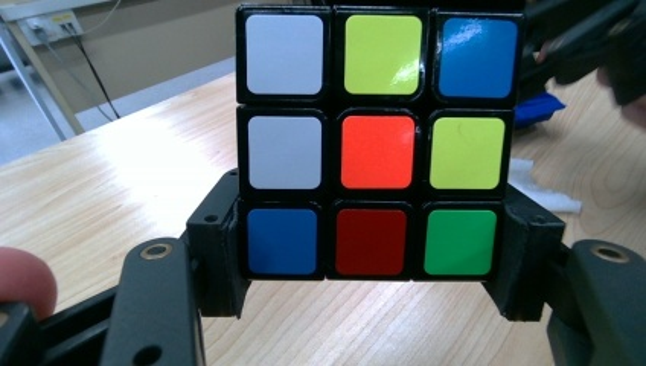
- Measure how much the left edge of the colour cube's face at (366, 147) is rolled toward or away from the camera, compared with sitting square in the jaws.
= 1 degree away.
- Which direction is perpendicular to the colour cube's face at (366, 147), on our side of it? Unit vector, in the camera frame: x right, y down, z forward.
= x=-0.02, y=0.17, z=-0.98
